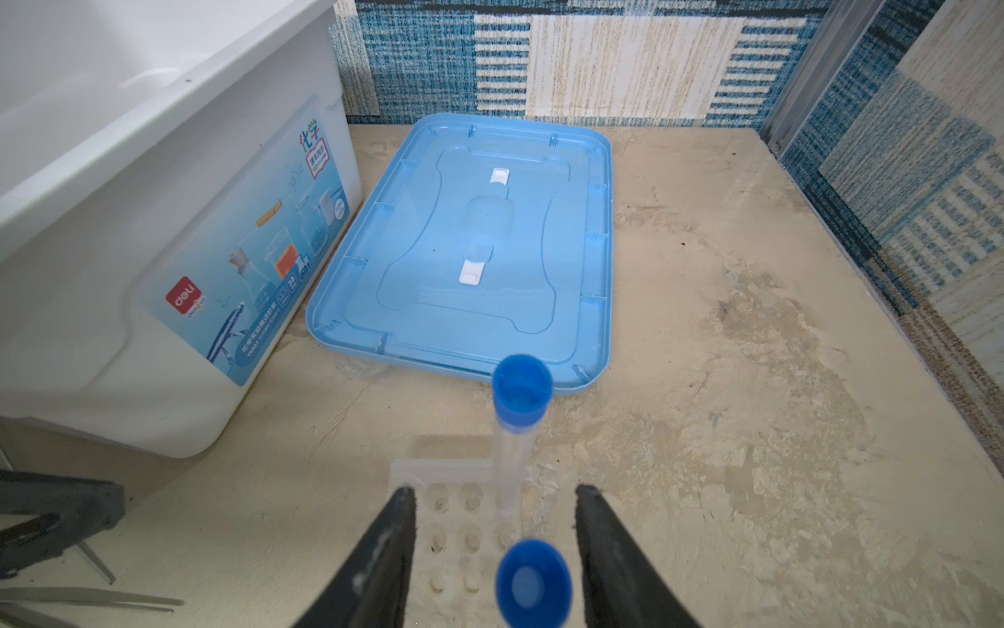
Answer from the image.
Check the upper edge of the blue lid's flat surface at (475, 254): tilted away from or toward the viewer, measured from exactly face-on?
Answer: away from the viewer
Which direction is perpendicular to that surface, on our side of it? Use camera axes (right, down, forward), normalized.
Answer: x=0.01, y=-0.57, z=-0.82
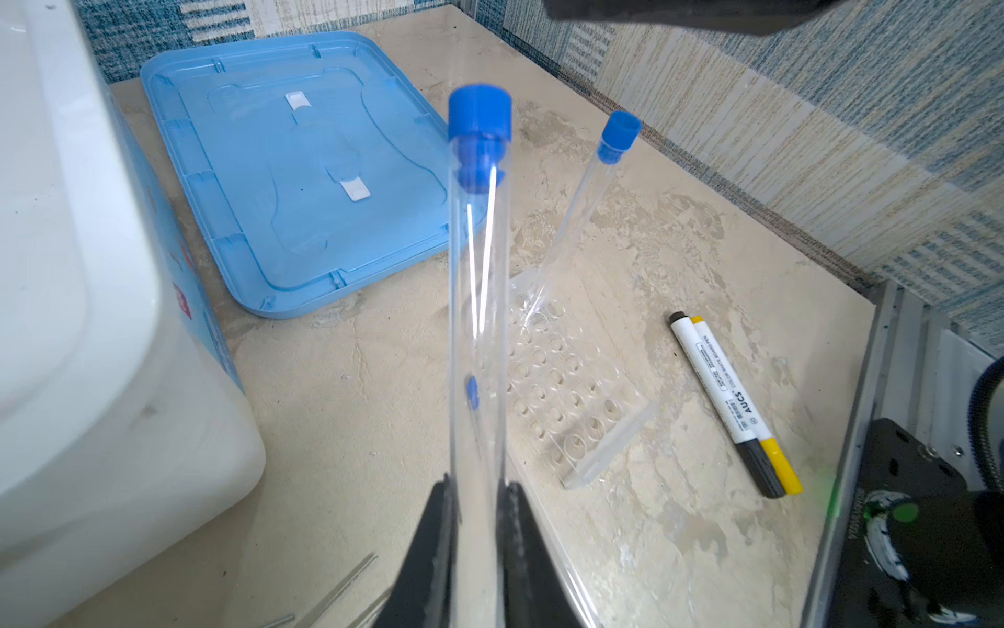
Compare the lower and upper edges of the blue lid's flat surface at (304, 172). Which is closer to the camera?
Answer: the lower edge
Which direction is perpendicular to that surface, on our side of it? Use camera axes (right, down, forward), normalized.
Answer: x=0.22, y=-0.50, z=-0.84
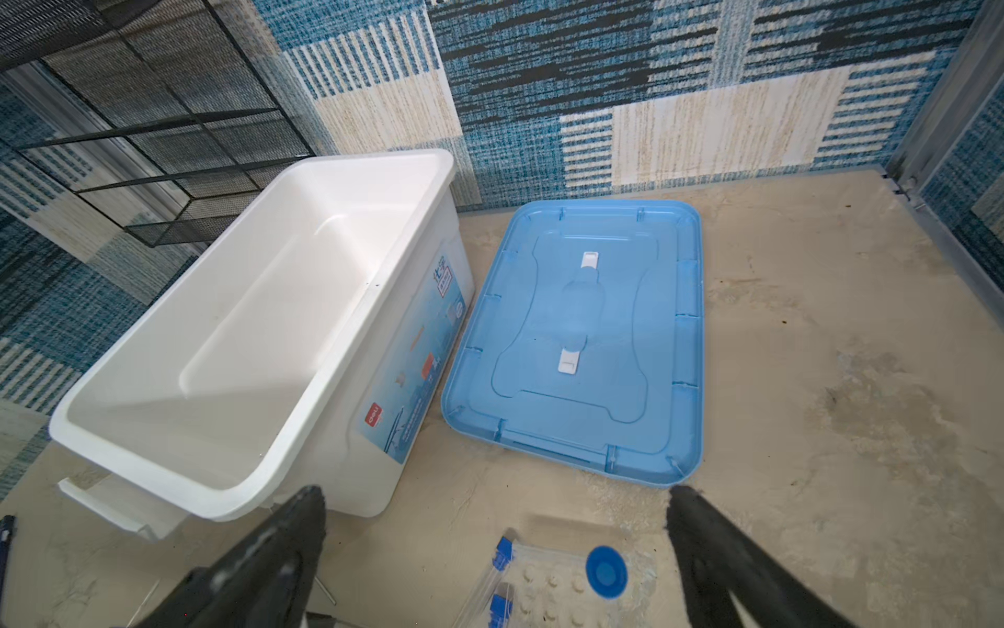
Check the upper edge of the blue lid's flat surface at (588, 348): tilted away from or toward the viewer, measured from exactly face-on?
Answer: away from the viewer
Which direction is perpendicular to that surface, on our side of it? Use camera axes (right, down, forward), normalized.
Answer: x=-0.23, y=-0.59, z=-0.77
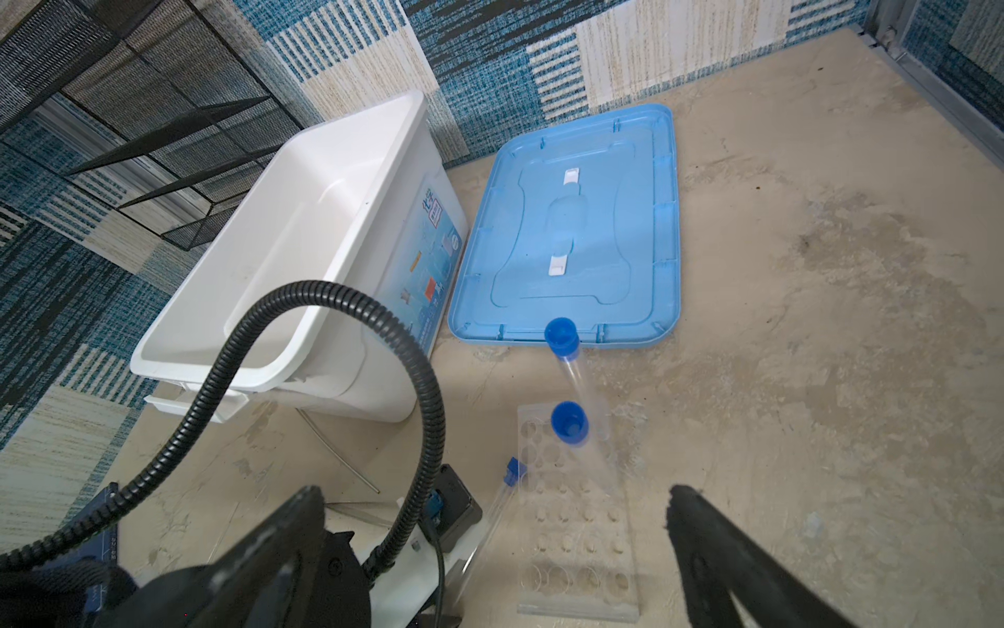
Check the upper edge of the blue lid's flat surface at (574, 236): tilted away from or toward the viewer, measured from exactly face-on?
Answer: away from the viewer
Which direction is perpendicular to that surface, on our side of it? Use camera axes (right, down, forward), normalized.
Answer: x=-0.37, y=-0.51, z=-0.77
